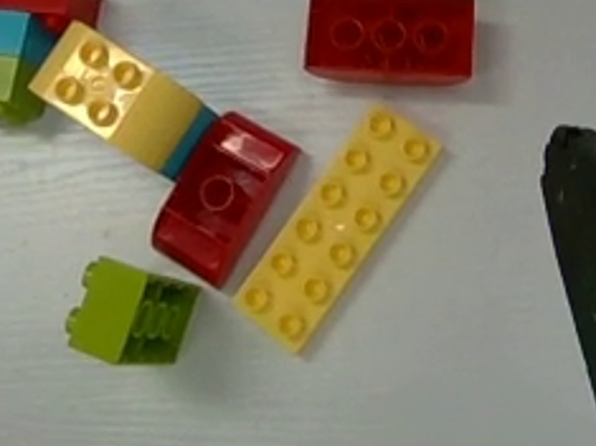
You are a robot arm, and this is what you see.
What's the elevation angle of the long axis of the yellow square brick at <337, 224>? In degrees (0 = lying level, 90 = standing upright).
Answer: 0°
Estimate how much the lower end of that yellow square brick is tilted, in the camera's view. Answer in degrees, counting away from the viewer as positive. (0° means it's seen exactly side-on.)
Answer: 0
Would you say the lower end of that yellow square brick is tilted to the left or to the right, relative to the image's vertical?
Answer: to the left
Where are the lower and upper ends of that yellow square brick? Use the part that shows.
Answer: <261, 328> and <411, 122>
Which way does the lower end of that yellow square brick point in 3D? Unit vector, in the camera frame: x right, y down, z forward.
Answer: (-0.60, 0.80, 0.02)
